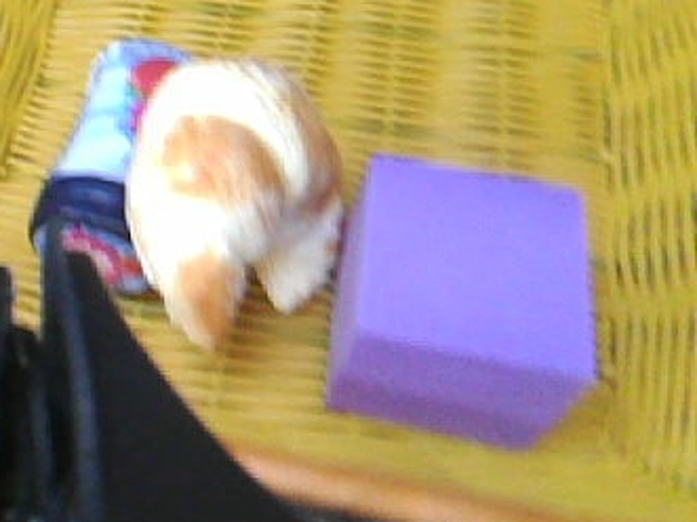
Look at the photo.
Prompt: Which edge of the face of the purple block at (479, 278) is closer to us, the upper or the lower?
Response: the lower edge

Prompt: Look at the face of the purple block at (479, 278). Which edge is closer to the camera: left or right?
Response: the left edge

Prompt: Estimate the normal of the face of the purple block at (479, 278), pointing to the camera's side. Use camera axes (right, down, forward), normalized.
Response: x=0.20, y=-0.46, z=-0.86

